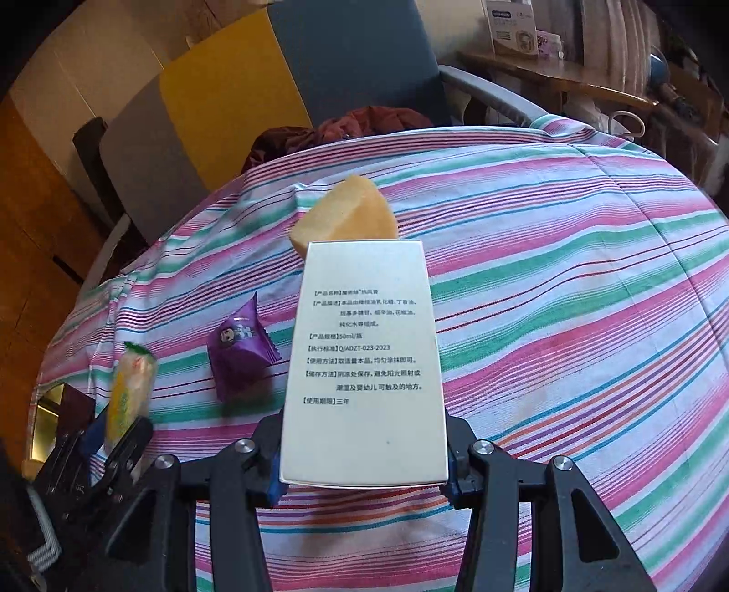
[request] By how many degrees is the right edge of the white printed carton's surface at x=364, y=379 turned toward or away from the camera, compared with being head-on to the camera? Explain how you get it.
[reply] Normal (right, down, forward): (-0.04, -0.58, -0.81)
Result: Toward the camera by 2 degrees.
